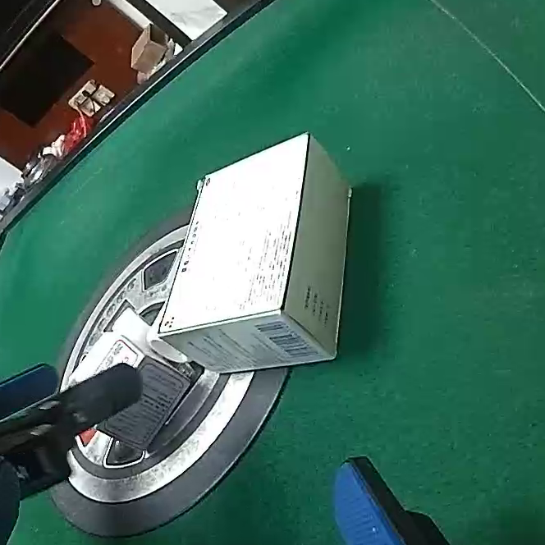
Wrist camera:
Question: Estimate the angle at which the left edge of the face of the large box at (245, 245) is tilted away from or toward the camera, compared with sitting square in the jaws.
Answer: 43 degrees away from the camera

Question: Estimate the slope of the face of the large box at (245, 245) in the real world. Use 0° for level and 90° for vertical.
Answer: 1 degree

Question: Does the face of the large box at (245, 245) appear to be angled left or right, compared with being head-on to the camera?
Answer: left

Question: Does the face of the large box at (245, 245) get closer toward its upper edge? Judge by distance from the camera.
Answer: no

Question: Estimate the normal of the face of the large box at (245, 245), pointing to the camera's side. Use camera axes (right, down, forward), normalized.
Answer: [-0.57, -0.52, -0.63]

